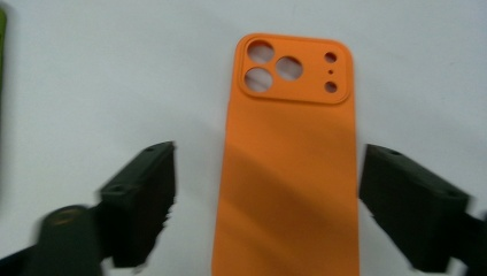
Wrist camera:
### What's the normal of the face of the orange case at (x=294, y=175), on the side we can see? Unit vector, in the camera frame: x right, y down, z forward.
(0.03, -0.23, -0.97)

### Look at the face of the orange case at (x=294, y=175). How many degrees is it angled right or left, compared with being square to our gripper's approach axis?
right by 1 degree

